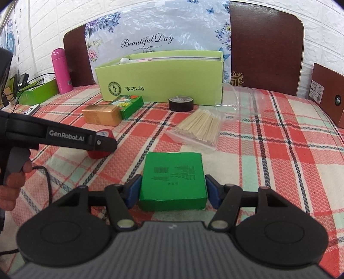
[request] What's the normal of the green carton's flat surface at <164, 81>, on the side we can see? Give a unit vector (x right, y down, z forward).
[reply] (-0.28, 0.63, -0.73)
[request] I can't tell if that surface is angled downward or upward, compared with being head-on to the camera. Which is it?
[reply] downward
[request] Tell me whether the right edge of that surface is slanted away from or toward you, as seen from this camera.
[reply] toward me
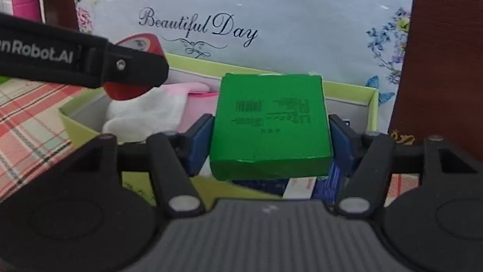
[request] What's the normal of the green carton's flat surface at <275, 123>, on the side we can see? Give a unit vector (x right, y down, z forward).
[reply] (-0.11, -0.58, -0.81)
